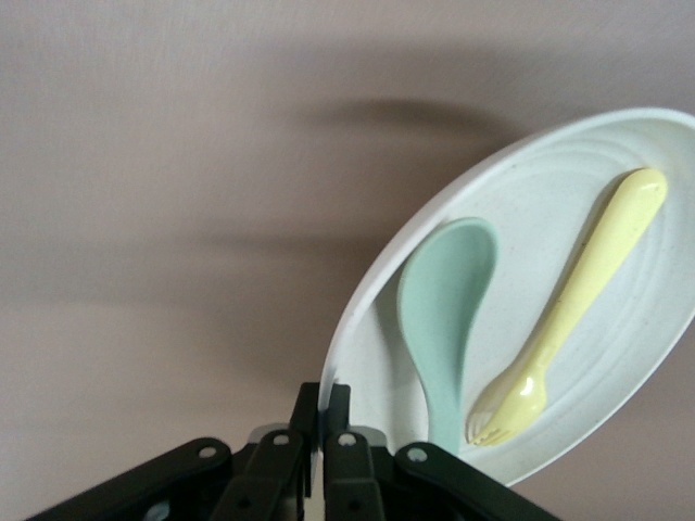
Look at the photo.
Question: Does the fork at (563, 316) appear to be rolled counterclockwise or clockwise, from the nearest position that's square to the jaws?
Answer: Clockwise

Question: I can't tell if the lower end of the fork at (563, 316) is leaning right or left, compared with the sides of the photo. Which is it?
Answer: Left

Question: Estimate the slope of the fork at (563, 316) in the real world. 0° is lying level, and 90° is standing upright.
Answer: 4°

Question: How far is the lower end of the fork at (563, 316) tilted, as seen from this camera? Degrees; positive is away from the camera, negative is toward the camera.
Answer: 18

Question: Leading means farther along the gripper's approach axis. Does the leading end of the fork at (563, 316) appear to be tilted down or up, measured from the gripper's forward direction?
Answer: Down

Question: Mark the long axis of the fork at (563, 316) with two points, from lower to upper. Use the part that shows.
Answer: (480, 450) and (654, 169)

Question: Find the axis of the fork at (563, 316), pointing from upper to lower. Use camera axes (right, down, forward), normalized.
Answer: [-0.32, 0.87, 0.36]

